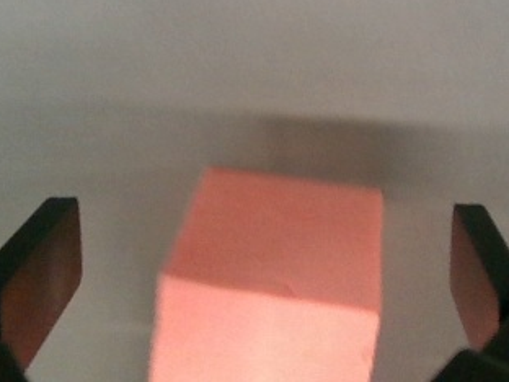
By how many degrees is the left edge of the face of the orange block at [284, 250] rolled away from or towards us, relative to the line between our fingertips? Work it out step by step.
Normal (right, down, forward): [0.06, -0.81, -0.58]
Line between the fingertips: [1.00, -0.01, -0.09]
Result: Towards us by 6°.

